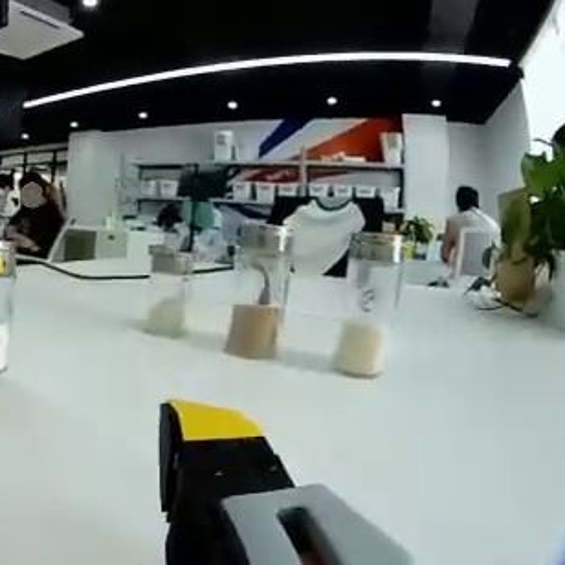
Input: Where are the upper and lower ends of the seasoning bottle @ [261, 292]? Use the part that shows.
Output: [268, 224] and [249, 358]
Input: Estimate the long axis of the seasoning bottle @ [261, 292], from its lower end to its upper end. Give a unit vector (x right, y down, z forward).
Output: (0.13, -0.99, -0.11)
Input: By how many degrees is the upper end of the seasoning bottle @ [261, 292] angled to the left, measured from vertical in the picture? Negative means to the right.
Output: -8
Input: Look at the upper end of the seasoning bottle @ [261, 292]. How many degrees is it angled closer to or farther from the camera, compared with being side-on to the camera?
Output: 8° closer
